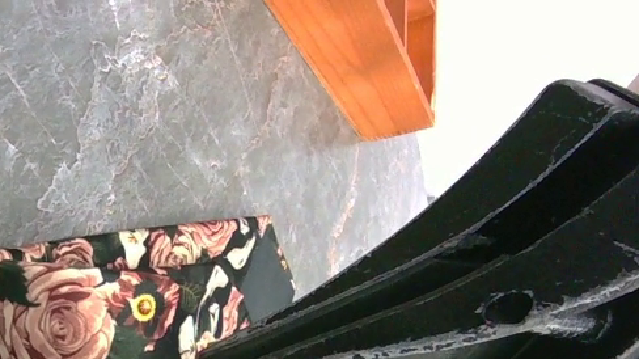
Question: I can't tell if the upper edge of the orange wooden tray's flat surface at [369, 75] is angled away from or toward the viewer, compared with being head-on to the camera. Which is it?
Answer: toward the viewer

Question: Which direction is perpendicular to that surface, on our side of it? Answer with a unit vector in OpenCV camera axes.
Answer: [-0.01, 0.91, -0.41]

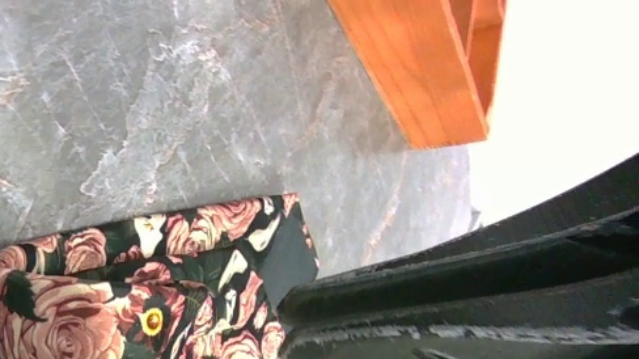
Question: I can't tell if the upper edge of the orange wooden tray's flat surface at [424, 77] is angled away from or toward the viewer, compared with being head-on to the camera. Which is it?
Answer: toward the viewer

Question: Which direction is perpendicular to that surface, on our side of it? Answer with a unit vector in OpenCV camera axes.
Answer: [-0.13, 0.91, -0.41]

